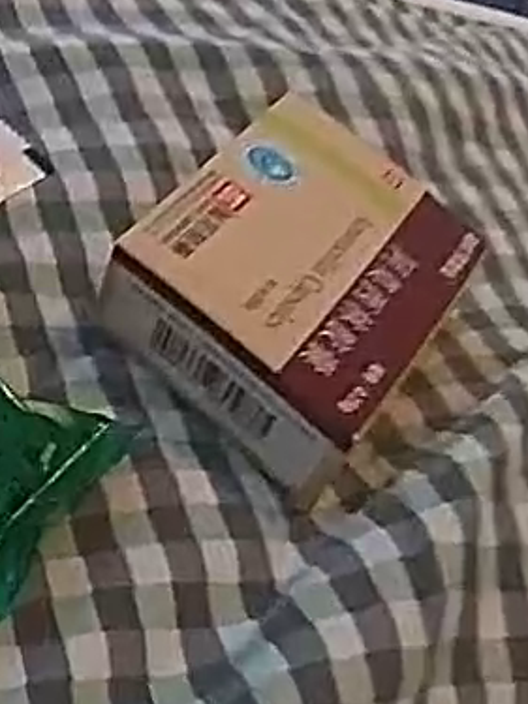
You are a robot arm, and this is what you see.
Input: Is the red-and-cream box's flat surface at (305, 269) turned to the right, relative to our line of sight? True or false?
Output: true
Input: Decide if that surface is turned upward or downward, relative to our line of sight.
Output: upward
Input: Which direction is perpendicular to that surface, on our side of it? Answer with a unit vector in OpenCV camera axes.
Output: x=0.35, y=-0.63, z=-0.69
